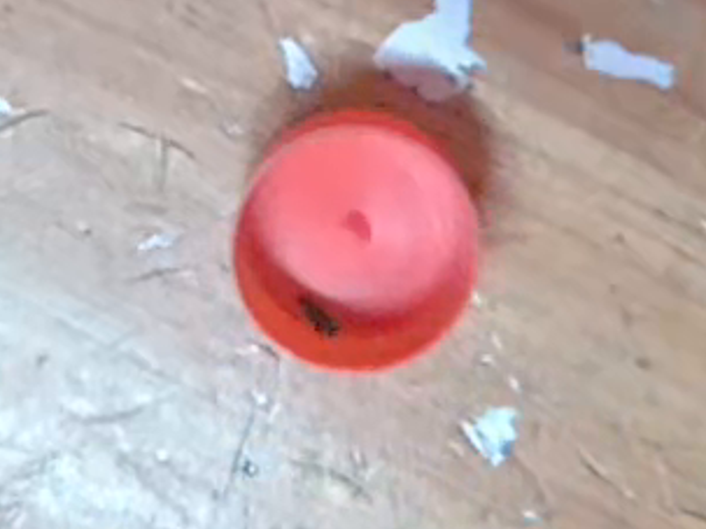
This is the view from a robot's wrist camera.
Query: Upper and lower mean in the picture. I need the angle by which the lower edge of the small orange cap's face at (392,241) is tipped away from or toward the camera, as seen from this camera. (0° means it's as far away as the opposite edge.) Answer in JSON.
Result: {"direction": "away", "degrees": 22}
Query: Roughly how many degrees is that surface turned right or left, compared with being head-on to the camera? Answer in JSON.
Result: {"direction": "none", "degrees": 0}
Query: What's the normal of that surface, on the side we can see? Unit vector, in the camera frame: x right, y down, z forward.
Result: x=-0.03, y=0.40, z=-0.92
